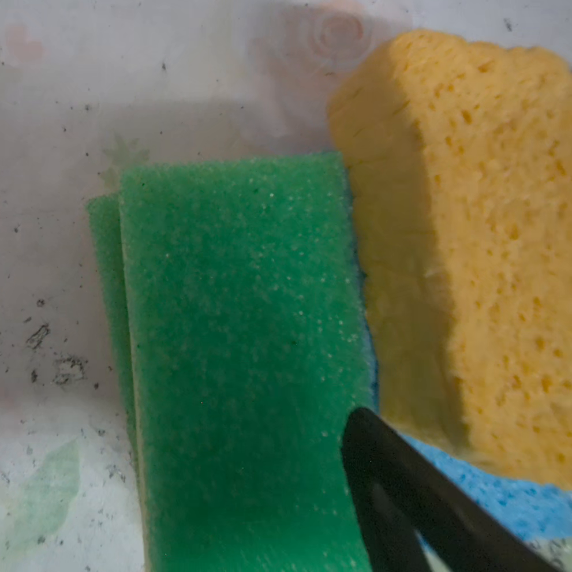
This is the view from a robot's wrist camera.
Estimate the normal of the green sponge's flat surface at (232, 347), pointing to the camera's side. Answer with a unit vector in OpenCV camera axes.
x=0.35, y=0.04, z=-0.93
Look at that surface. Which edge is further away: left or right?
Right
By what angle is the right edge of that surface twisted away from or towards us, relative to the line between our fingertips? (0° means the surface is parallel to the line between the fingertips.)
2 degrees away
